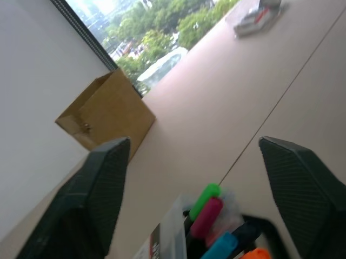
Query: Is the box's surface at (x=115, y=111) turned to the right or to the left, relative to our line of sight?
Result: to the right
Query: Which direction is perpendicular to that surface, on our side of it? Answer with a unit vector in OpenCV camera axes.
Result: x=0.75, y=-0.07, z=-0.66
